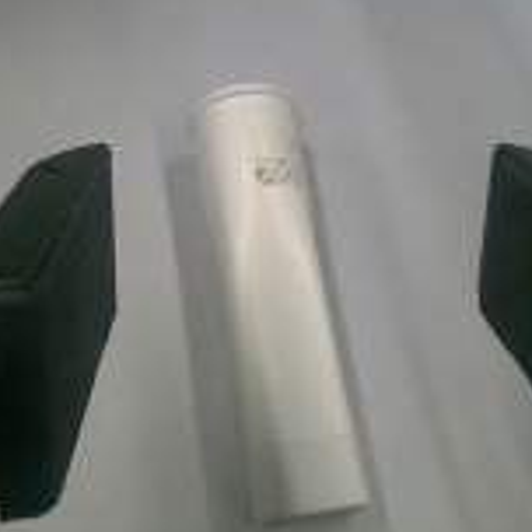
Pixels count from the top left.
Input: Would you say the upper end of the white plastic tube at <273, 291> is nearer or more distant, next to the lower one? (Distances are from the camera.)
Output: more distant
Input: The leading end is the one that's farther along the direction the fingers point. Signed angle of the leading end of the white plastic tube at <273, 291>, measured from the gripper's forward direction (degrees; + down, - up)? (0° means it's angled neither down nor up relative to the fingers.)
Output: -43
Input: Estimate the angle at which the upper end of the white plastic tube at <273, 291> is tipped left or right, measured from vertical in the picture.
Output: left by 10°
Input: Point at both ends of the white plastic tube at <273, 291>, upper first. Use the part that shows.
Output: <236, 86> and <313, 515>
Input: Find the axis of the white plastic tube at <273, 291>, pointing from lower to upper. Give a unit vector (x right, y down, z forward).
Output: x=-0.16, y=-0.92, z=0.35
